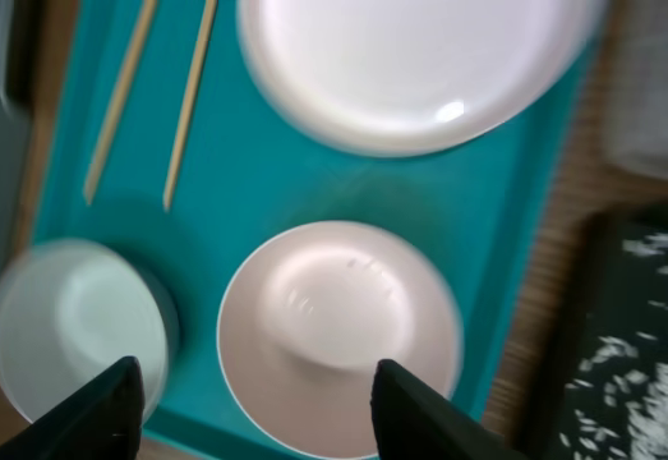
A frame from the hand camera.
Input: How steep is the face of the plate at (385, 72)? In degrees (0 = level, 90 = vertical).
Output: 2 degrees
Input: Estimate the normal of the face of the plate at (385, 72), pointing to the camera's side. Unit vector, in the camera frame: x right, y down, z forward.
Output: x=-0.04, y=-0.01, z=-1.00
